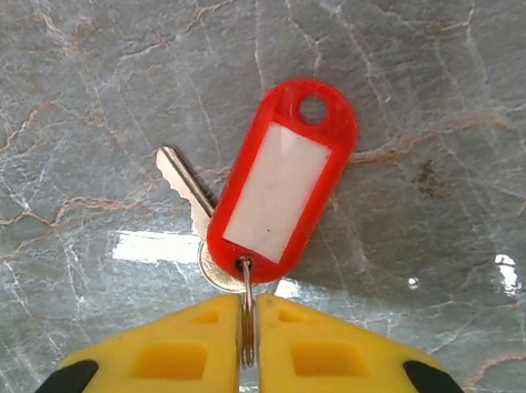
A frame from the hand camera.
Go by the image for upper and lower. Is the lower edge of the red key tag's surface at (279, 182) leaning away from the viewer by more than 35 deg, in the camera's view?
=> Nope
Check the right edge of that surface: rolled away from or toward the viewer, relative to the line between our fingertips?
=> Toward
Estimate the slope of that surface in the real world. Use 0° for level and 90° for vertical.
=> 7 deg
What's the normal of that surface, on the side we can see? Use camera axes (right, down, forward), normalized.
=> x=-0.16, y=0.28, z=-0.95
